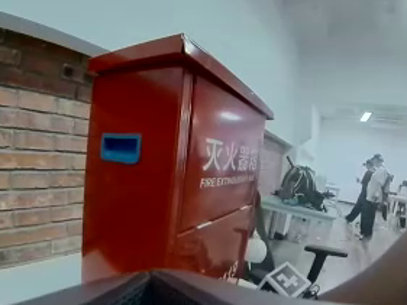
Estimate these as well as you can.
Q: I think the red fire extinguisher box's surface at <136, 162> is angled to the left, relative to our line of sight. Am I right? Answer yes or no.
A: Yes
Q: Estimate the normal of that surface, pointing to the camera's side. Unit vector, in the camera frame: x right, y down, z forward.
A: (-0.42, -0.03, -0.91)
